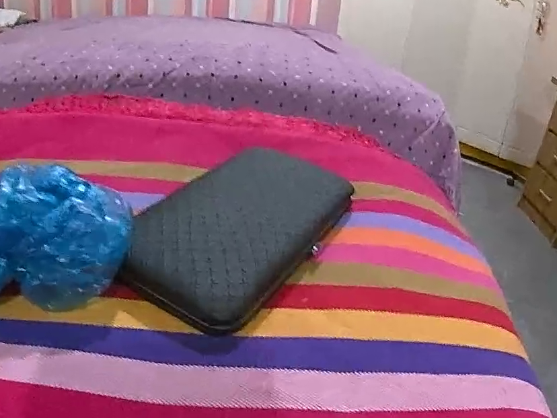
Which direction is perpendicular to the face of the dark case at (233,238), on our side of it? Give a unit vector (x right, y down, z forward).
x=0.20, y=-0.81, z=-0.55

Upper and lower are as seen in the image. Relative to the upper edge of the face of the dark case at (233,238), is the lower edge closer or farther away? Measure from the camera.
Closer

